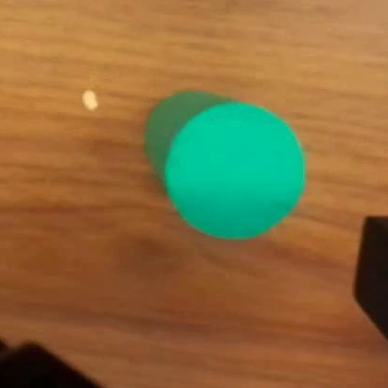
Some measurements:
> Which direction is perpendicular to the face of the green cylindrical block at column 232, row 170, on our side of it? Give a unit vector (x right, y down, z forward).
[0.12, 0.17, -0.98]
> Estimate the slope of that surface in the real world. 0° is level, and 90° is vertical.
1°
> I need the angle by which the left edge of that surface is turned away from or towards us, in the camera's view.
10° towards us
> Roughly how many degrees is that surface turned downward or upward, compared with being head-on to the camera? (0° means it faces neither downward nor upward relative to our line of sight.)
8° downward
